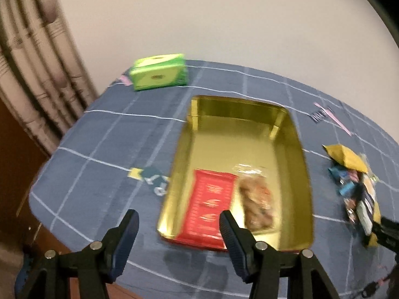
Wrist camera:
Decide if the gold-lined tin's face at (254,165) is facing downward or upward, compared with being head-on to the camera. upward
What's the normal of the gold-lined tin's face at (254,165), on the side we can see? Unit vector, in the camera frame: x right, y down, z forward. [0.01, -0.62, -0.78]
